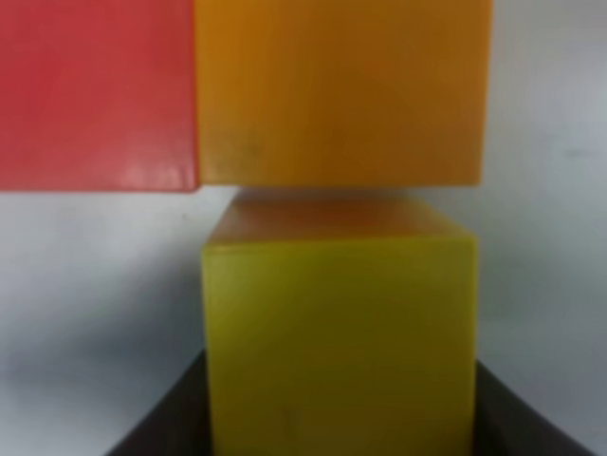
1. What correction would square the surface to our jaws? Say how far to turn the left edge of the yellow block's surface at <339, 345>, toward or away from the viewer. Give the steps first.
Normal (right, down, forward): x=0.05, y=0.17, z=-0.98
Line between the fingertips: x=1.00, y=-0.01, z=0.00
Result: turn it away from the viewer by 3 degrees
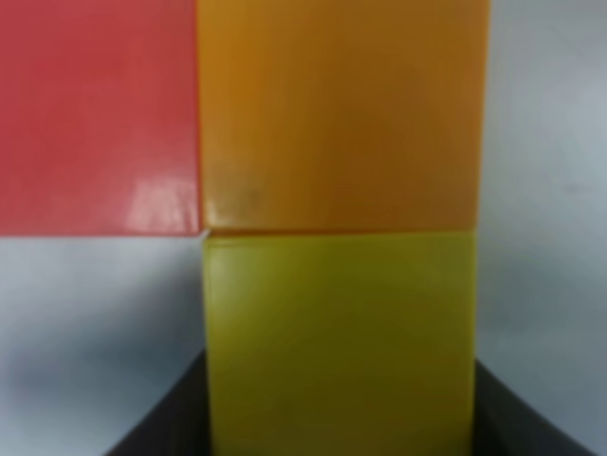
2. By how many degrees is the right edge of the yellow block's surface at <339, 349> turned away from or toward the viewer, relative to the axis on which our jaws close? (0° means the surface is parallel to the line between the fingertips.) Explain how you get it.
Normal (right, down, forward): x=0.00, y=0.06, z=-1.00
Line between the fingertips: x=1.00, y=-0.01, z=0.00
Result: 0 degrees
